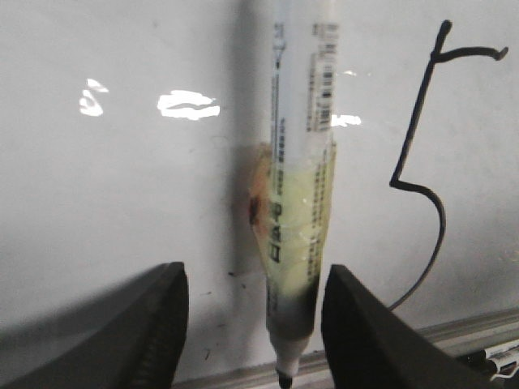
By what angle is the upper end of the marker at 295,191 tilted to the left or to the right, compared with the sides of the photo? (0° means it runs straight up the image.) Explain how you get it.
Ends: upper 305,0; lower 285,388
Result: 3° to the right.
